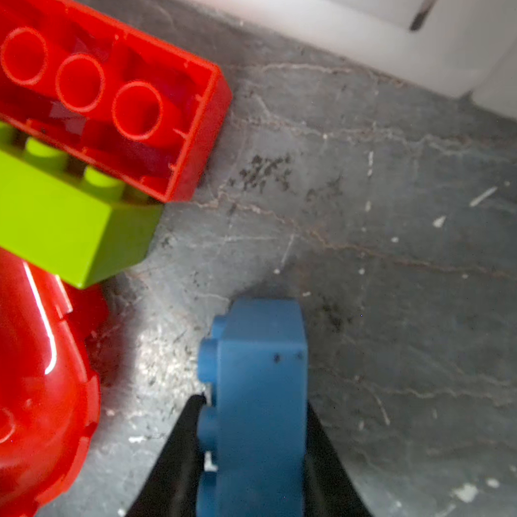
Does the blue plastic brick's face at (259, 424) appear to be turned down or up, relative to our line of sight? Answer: down
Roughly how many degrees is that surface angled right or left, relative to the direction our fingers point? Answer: left by 4 degrees
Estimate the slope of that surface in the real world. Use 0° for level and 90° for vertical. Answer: 4 degrees
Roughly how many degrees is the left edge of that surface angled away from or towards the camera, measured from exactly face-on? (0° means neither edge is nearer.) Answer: away from the camera by 2 degrees
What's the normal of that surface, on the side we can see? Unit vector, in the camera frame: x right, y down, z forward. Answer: x=-0.03, y=0.16, z=-0.99
